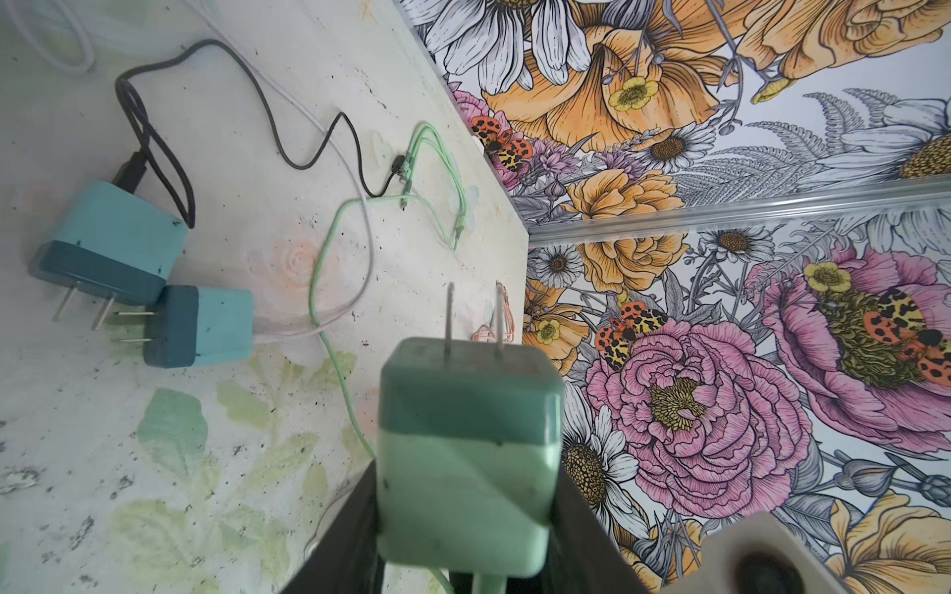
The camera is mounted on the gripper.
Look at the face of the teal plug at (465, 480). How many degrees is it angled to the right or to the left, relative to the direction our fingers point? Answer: 0 degrees
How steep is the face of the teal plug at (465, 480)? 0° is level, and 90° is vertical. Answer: 62 degrees
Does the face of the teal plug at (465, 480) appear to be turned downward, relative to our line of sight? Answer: yes
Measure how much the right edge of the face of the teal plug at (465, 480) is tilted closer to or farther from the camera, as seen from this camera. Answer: 2 degrees farther from the camera
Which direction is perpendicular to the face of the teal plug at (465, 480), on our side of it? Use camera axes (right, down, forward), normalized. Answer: (0.05, 0.15, -0.99)
